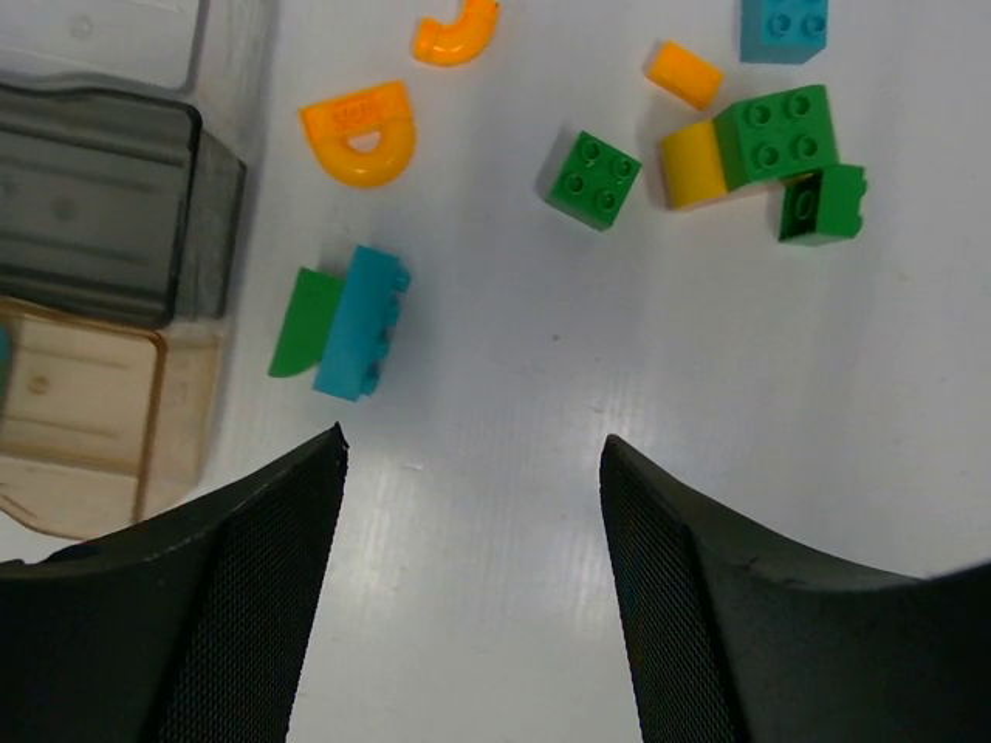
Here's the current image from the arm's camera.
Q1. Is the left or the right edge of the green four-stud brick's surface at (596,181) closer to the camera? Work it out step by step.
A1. Normal (right, down, forward): x=0.07, y=0.08, z=-0.99
Result: the left edge

